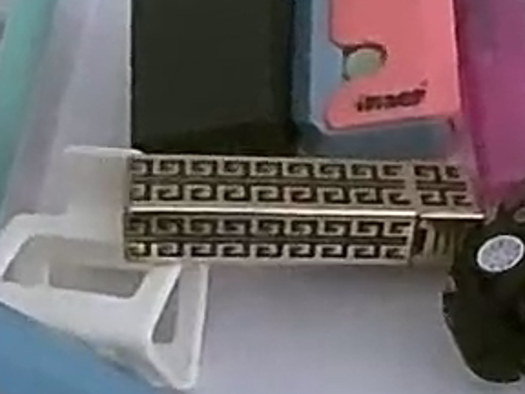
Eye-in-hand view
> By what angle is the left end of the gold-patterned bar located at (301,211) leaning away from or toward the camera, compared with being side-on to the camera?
5° toward the camera
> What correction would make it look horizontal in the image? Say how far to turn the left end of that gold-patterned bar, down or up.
turn it 3° down
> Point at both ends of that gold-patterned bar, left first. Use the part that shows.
(123,203) and (480,220)
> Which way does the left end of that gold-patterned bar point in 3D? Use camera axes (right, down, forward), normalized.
(-1.00, -0.05, -0.05)
